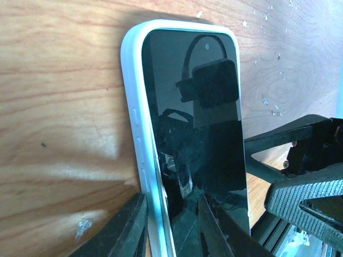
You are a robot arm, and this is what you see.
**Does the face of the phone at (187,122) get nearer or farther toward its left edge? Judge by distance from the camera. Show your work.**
Normal (right, down, forward): (0.67, 0.08, -0.74)
Result: nearer

